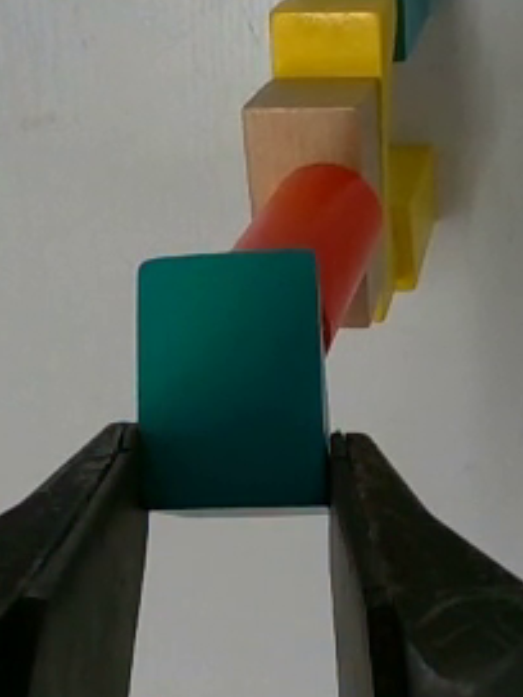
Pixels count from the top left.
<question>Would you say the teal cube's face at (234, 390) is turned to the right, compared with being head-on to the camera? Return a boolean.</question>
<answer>false</answer>
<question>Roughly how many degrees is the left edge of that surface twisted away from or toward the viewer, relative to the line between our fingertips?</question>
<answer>away from the viewer by 6 degrees</answer>
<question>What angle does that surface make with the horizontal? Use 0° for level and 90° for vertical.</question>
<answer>35 degrees</answer>
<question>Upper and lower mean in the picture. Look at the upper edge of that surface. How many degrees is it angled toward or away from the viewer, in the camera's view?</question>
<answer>away from the viewer by 3 degrees</answer>
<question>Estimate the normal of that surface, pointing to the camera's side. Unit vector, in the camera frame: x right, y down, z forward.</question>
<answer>x=-0.13, y=-0.09, z=-0.99</answer>
